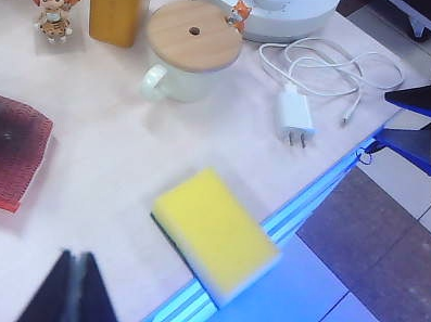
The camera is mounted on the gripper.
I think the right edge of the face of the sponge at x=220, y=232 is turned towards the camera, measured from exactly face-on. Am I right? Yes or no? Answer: No
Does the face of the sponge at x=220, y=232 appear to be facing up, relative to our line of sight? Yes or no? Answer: Yes
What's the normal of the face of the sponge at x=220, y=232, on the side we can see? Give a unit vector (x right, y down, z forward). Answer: [0.23, -0.49, -0.84]
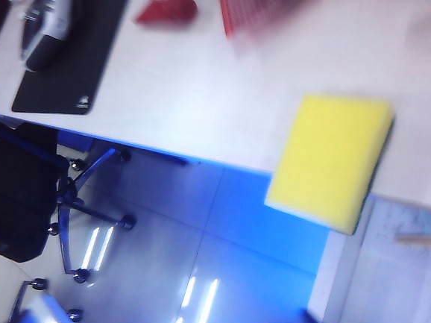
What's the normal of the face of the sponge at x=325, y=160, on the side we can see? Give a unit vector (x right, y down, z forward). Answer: [-0.55, -0.31, -0.78]
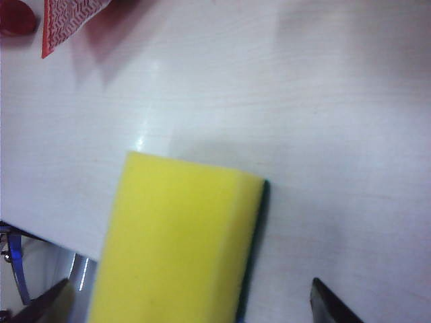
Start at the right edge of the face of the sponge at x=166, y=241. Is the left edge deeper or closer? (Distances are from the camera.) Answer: Deeper
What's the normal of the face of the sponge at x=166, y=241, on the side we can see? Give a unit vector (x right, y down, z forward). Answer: [-0.53, -0.17, -0.83]
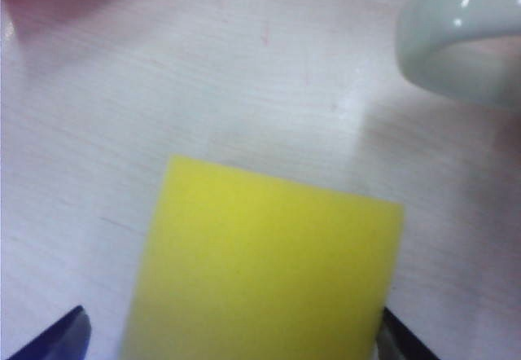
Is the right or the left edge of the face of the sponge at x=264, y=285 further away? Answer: The left edge
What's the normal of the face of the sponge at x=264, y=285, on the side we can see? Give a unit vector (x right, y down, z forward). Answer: [-0.16, -0.12, -0.98]
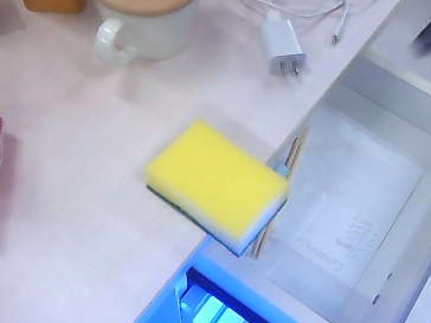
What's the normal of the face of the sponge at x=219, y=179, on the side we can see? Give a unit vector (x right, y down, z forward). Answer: [0.02, -0.50, -0.86]
